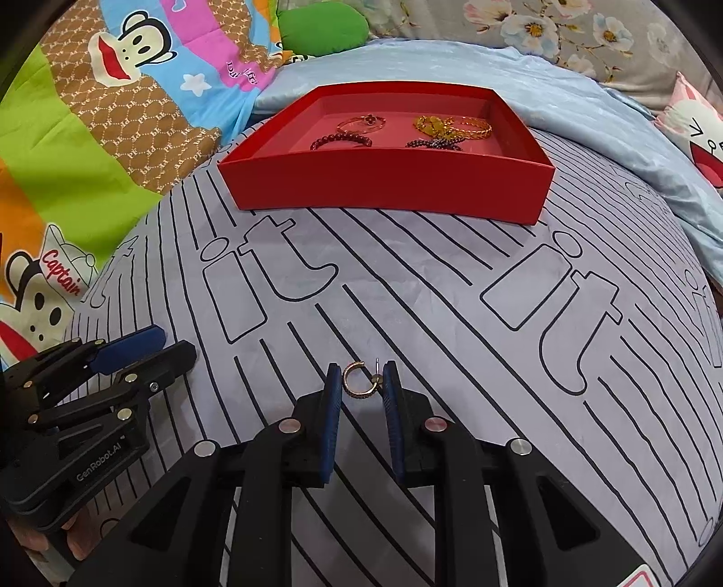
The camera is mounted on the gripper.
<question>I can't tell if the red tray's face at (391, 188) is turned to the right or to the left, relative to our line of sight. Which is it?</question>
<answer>Left</answer>
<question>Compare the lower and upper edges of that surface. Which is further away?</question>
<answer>Lower</answer>
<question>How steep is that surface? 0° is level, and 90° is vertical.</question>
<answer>89 degrees</answer>
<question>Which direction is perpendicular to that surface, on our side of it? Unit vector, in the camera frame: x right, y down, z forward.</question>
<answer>(-0.21, 0.83, -0.53)</answer>
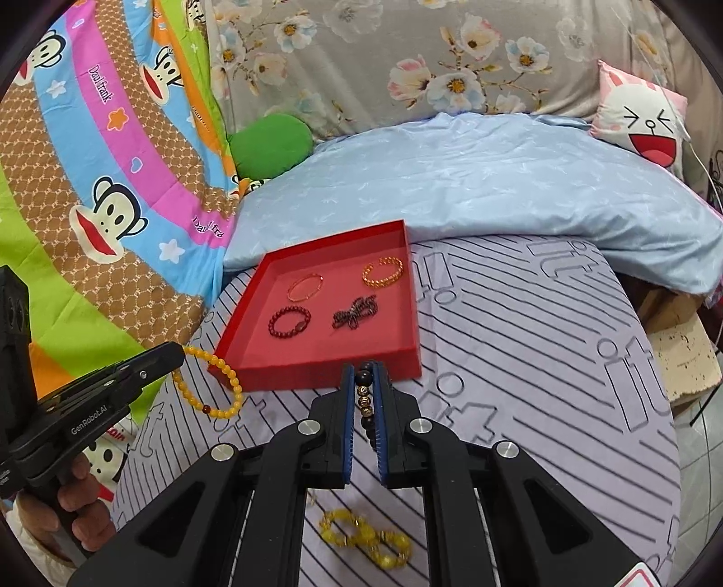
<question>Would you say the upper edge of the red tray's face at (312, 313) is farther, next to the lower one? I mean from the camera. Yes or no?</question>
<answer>Yes</answer>
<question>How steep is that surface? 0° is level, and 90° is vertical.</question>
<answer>0 degrees</answer>
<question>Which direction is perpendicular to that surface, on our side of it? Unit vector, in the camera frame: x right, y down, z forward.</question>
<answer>(-0.29, -0.72, -0.63)</answer>
